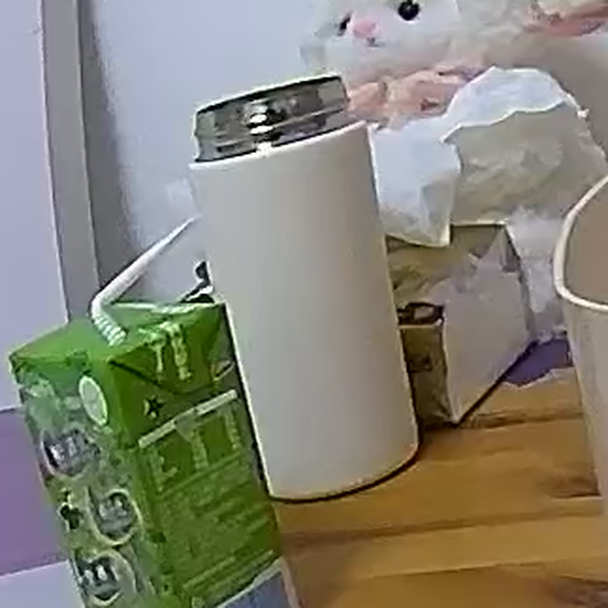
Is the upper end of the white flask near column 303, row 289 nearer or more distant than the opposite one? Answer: Nearer
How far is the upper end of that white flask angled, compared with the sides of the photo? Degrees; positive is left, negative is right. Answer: 14
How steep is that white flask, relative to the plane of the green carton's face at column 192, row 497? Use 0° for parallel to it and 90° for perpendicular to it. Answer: 1°
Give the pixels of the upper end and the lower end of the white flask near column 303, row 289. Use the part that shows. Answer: column 257, row 88 and column 355, row 492
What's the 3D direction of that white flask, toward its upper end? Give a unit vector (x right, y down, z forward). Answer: [-0.26, -0.93, -0.25]
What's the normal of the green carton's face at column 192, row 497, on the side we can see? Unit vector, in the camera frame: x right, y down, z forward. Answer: [0.59, 0.03, -0.81]
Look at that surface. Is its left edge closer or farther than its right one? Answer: Closer
